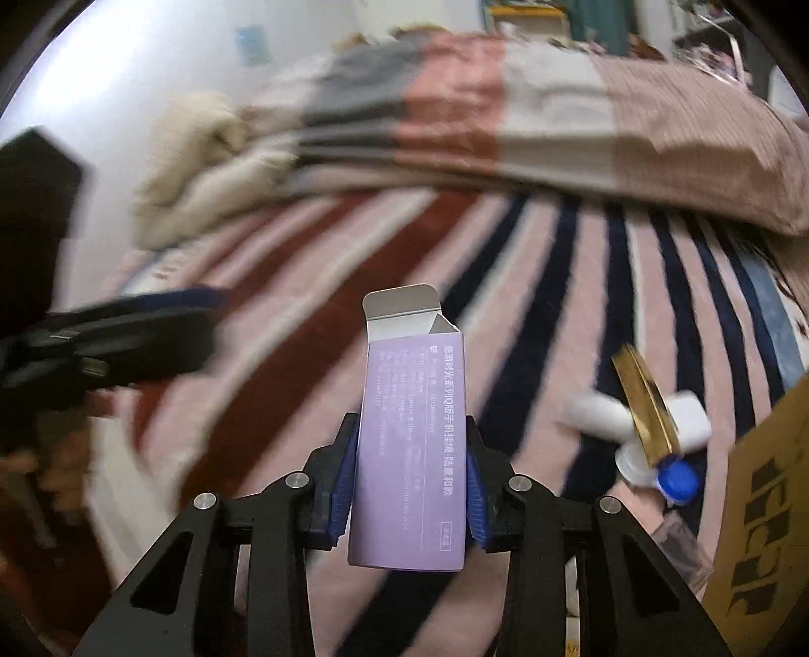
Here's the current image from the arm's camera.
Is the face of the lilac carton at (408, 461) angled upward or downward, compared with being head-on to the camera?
upward
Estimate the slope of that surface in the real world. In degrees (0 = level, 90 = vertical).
6 degrees
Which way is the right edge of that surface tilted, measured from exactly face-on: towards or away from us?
towards us
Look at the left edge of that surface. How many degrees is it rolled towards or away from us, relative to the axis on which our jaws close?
away from us by 10 degrees
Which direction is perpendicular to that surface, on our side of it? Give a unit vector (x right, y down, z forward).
x=-0.17, y=-0.60, z=-0.78
